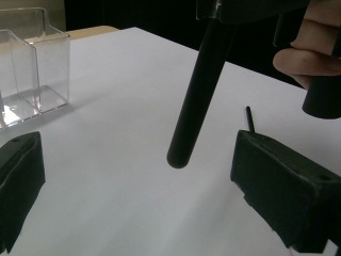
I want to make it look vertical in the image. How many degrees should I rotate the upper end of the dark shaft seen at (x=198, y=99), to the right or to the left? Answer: Turn it 18 deg to the left
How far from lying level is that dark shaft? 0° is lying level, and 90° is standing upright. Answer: 78 deg
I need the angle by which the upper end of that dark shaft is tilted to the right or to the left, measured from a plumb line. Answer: 4 deg to the left
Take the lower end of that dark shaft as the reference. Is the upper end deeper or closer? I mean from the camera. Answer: Closer
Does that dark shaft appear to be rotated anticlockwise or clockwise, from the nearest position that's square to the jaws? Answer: Clockwise
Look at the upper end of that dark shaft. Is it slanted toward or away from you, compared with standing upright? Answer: Away from me
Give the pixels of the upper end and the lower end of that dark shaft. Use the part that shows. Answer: (x=223, y=20) and (x=175, y=167)
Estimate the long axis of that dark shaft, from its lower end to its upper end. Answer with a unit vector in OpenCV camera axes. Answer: (0.25, -0.88, -0.41)
